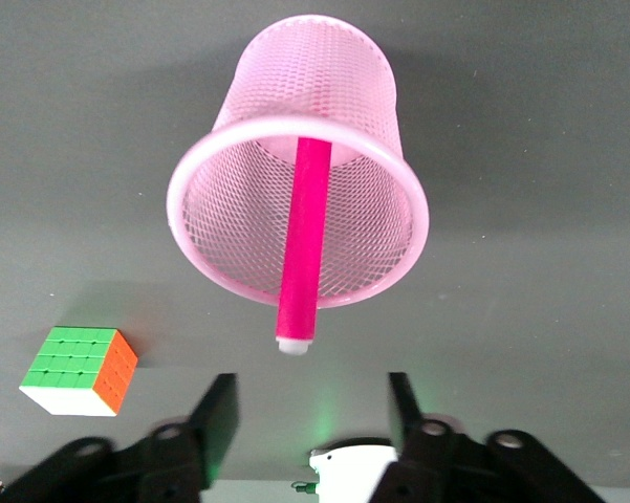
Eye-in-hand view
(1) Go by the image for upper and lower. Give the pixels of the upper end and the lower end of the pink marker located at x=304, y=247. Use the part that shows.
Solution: x=315, y=139 and x=293, y=354
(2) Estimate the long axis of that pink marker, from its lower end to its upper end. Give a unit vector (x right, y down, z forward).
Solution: [0.10, -0.99, 0.07]
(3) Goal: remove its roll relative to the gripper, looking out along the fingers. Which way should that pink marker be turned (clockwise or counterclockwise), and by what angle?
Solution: Turn it 7° counterclockwise
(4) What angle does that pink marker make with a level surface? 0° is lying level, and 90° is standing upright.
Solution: 51°
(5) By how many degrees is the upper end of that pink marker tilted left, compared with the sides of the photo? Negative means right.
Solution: -6
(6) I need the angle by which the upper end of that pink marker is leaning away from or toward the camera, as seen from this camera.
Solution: 5° away
